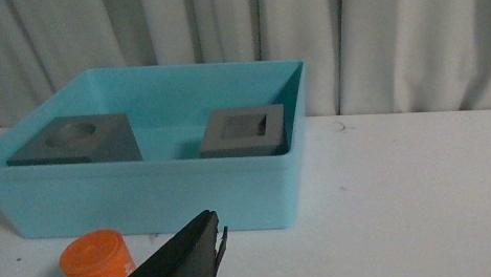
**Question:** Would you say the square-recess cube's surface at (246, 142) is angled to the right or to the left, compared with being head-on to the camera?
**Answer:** to the left

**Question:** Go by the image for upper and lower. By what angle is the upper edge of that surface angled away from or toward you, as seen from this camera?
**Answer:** away from me by 56°

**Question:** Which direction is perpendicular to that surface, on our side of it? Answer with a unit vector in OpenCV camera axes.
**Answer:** (-0.12, -0.83, -0.54)

